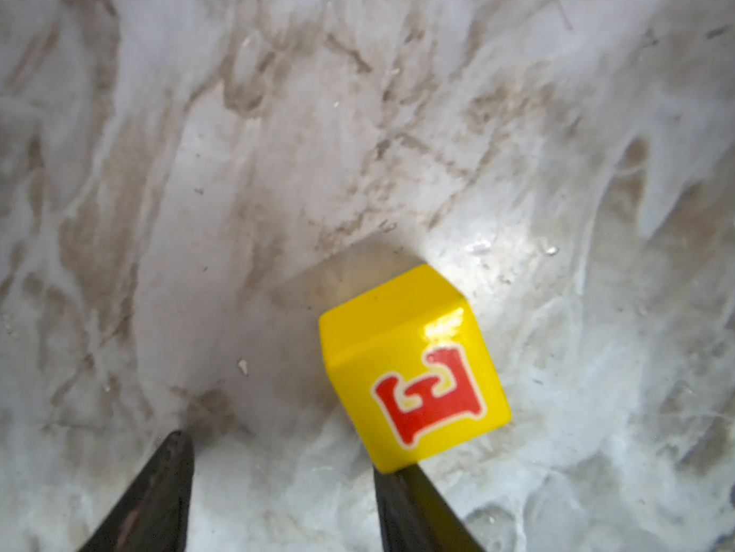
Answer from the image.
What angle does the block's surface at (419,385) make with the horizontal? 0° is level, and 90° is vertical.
2°
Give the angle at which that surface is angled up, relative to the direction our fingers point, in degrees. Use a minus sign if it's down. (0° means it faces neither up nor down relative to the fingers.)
14
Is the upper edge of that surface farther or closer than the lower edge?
closer
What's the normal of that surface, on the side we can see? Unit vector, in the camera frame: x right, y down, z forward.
x=0.19, y=0.31, z=-0.93
